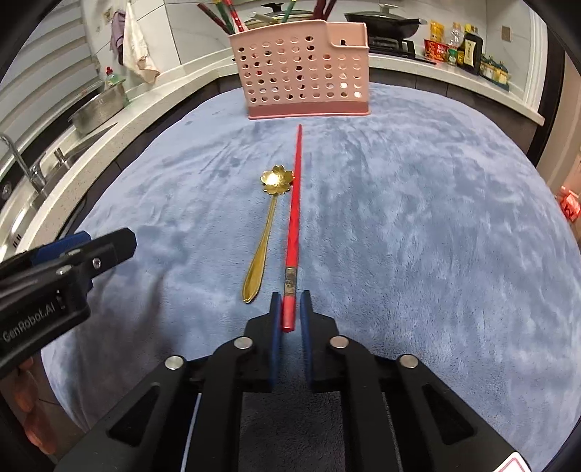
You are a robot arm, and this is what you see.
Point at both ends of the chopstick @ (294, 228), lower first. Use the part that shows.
(287, 332) and (300, 124)
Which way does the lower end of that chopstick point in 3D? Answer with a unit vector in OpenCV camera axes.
(-0.06, 0.79, -0.61)
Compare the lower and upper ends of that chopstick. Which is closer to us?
the lower end
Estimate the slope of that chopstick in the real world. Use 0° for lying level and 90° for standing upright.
0°
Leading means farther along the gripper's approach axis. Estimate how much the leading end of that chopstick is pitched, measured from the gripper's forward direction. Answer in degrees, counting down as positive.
-39
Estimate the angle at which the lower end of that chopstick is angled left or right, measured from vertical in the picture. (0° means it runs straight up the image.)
left by 4°
